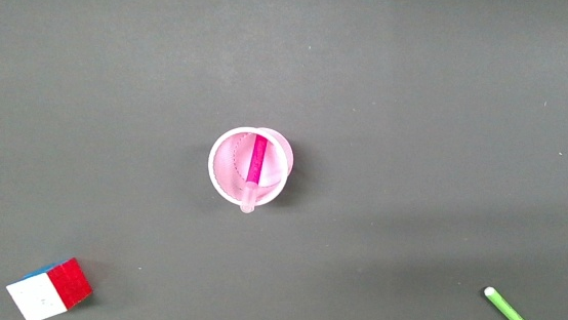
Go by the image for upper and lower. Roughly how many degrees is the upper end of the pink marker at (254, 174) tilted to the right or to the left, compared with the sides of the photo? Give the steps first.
Ends: upper (262, 135); lower (245, 213)
Result: To the right by 12°
